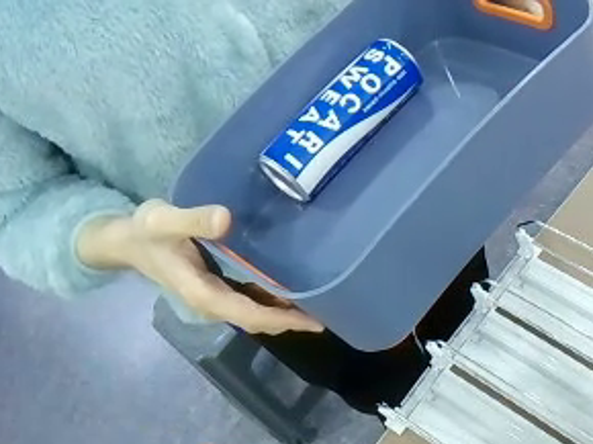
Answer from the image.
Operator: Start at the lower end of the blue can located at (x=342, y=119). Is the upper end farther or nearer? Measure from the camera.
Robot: Farther
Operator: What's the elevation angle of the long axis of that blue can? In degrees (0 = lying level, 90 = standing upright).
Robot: 0 deg
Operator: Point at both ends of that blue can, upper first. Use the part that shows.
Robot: (x=409, y=53) and (x=278, y=188)
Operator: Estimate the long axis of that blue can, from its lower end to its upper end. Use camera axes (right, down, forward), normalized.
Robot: x=0.64, y=-0.75, z=0.15
